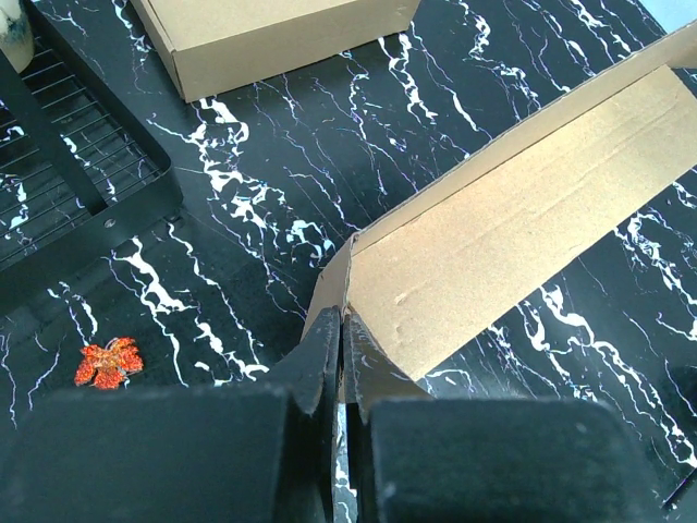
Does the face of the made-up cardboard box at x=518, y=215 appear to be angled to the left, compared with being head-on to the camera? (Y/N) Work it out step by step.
Normal (right, down, forward): [0.19, -0.29, -0.94]
Result: N
